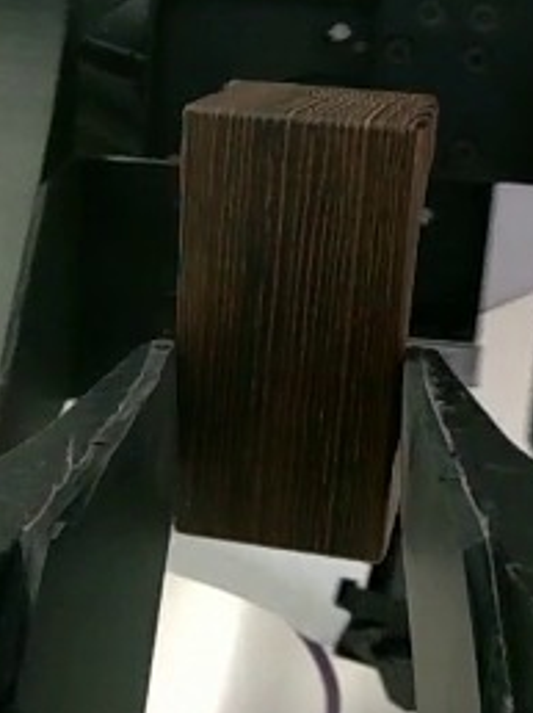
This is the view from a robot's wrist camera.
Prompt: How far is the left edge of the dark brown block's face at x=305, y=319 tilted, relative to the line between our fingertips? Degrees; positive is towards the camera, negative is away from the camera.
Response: -8

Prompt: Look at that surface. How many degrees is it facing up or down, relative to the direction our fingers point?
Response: 36° up

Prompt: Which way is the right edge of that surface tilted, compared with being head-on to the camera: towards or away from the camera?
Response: Towards

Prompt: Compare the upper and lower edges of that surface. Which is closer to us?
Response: Upper

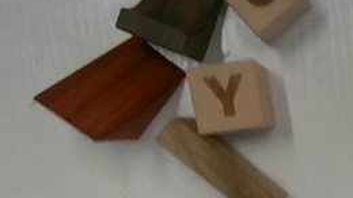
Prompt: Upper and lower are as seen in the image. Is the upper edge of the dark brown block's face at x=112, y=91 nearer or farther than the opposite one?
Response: Farther

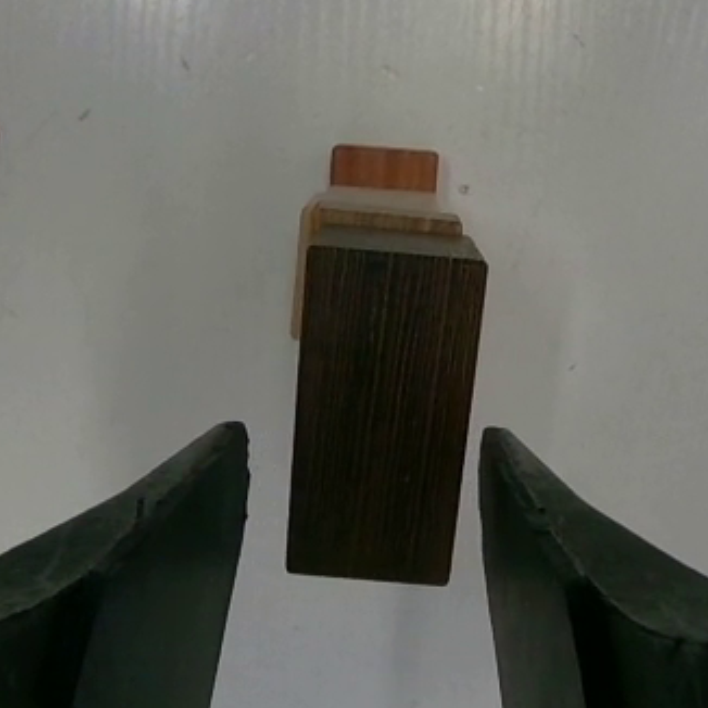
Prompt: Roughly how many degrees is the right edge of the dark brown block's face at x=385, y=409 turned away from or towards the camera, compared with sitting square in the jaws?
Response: 1° away

